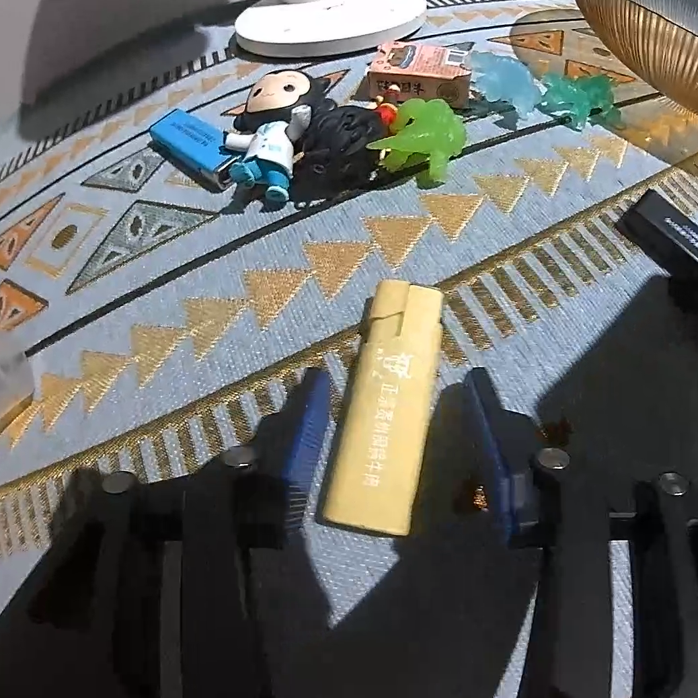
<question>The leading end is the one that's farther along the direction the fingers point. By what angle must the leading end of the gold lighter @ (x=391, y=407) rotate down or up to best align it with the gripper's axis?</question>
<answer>Turn it down by 43 degrees.</answer>
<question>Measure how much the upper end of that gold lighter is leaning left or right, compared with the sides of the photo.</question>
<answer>Right by 10 degrees.</answer>
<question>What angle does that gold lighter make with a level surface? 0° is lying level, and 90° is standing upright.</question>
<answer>2 degrees.</answer>
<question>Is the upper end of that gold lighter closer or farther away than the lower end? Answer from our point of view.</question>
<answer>Farther away.</answer>
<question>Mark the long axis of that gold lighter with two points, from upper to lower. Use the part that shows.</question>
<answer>(x=412, y=282) and (x=369, y=531)</answer>
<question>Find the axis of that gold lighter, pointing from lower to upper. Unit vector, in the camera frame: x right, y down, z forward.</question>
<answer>x=0.21, y=-0.92, z=0.34</answer>
